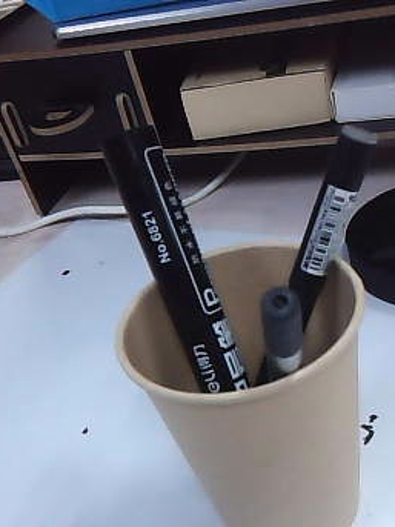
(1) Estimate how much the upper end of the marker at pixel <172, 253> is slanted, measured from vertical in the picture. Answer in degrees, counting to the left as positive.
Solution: 22
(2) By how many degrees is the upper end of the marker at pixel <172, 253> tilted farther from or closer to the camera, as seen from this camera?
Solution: 0°
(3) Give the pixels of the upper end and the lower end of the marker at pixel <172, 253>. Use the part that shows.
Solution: <109, 99> and <230, 393>
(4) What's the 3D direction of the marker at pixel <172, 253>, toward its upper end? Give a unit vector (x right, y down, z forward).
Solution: (-0.37, -0.93, -0.03)
